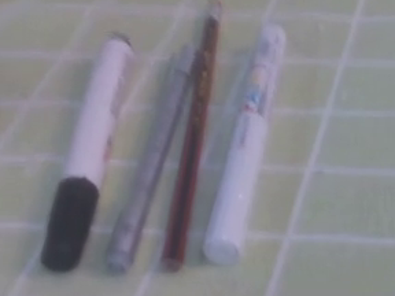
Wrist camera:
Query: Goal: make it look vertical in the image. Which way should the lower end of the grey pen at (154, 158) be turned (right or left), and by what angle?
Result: Turn it right by 19 degrees.
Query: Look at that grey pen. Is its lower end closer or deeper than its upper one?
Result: Closer.
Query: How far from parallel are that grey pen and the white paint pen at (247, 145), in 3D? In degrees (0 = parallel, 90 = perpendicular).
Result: 4 degrees.
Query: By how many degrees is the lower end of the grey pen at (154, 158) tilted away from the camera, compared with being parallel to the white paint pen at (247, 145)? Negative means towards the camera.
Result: -4
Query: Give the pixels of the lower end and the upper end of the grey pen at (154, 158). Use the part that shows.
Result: (114, 272) and (192, 46)
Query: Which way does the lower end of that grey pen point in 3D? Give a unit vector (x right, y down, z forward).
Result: (-0.18, 0.63, -0.75)
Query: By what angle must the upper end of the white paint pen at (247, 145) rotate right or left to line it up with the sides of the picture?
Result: Turn it left by 13 degrees.
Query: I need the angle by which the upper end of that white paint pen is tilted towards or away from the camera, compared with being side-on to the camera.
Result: Away by 47 degrees.
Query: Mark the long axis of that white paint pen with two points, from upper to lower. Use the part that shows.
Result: (275, 24) and (219, 264)
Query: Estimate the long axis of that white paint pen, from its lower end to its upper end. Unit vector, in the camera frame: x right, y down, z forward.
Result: (0.20, -0.69, 0.70)
